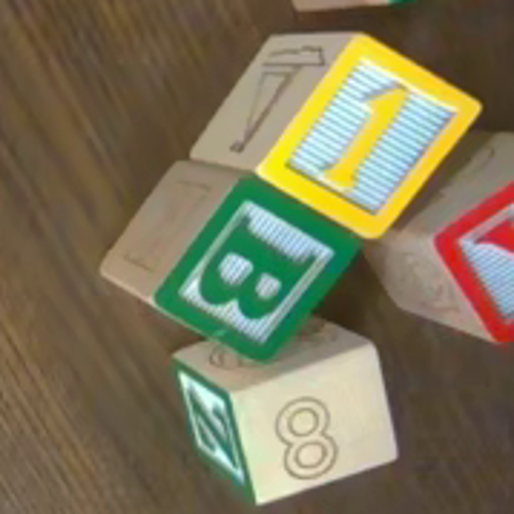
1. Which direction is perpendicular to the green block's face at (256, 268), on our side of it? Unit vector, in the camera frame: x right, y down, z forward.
x=0.43, y=0.21, z=-0.88
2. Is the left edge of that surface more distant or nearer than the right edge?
Nearer
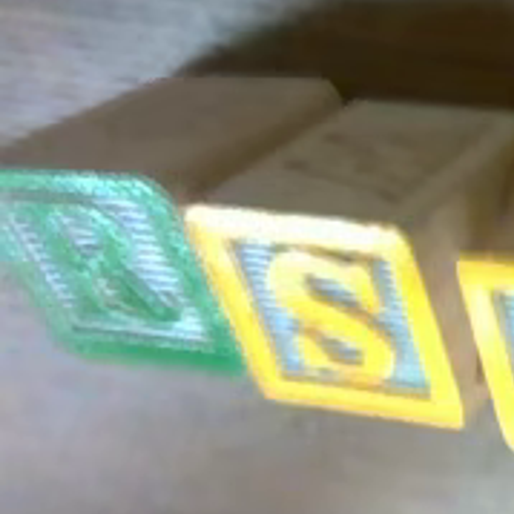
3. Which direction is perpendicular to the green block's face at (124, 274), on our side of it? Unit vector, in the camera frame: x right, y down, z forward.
x=-0.63, y=0.53, z=-0.57
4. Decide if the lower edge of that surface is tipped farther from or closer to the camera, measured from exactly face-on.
Farther
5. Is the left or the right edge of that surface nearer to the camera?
The right edge
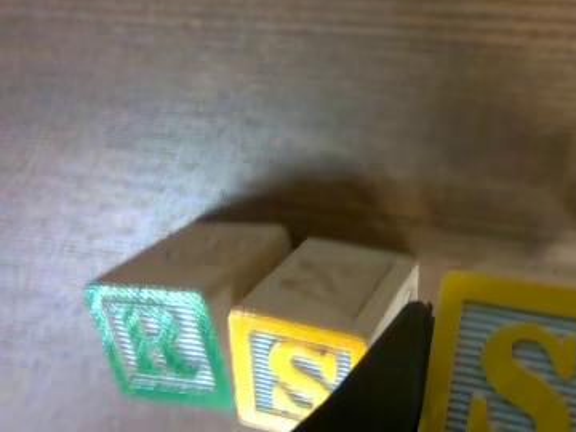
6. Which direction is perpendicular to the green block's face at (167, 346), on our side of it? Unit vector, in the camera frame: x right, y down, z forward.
x=-0.52, y=0.41, z=-0.75
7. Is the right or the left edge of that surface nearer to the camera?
The right edge
